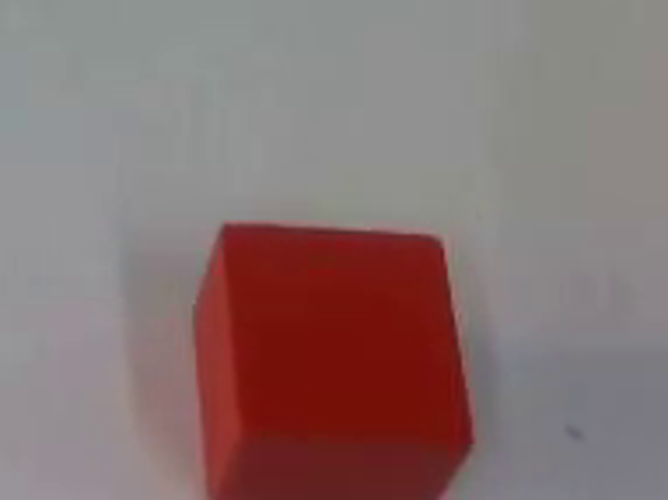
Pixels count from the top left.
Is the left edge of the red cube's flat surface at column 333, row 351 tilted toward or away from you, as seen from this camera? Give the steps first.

Normal (right, down, forward): (0.18, -0.46, -0.87)
Result: Toward me.

